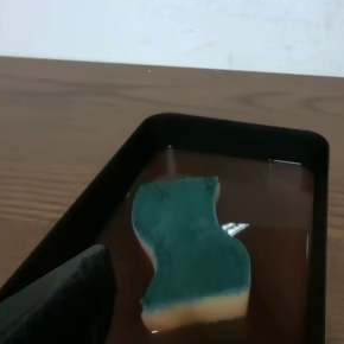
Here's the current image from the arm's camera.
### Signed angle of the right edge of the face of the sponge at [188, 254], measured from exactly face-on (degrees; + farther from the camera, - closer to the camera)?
-6

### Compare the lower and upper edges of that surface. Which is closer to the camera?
lower

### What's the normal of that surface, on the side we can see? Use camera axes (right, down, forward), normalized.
[-0.10, -0.78, -0.62]

